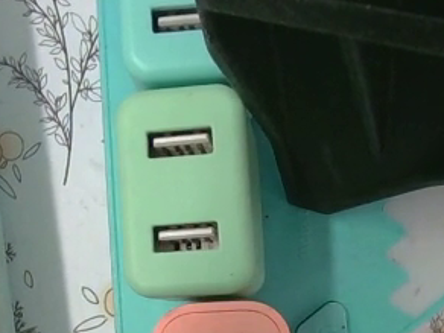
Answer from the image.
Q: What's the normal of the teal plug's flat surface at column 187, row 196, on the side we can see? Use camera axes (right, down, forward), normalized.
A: [-0.02, -0.18, -0.98]
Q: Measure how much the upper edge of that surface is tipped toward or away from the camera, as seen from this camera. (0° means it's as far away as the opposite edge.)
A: away from the camera by 8 deg
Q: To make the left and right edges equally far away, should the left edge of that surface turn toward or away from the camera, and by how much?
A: turn it toward the camera by 4 deg
